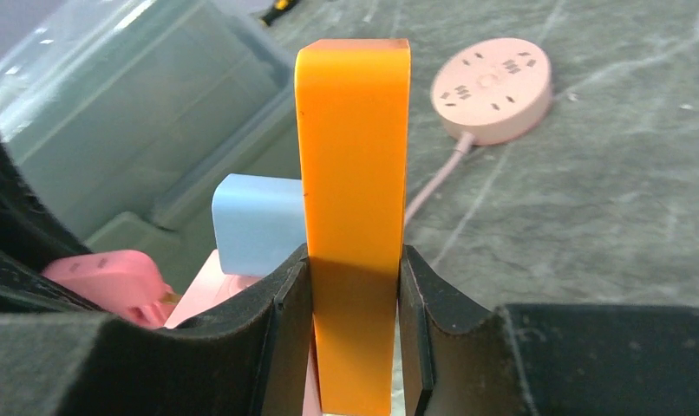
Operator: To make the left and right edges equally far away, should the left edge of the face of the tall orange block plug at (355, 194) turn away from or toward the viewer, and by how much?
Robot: turn it toward the viewer by 5°
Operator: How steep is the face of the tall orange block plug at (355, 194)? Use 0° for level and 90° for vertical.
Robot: 62°
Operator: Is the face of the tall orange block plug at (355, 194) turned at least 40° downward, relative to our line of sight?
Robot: nope
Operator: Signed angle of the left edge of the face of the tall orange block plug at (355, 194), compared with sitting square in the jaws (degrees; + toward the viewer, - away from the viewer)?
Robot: -1
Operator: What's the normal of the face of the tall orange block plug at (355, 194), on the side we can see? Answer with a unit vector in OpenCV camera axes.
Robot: [-0.09, 0.49, -0.87]
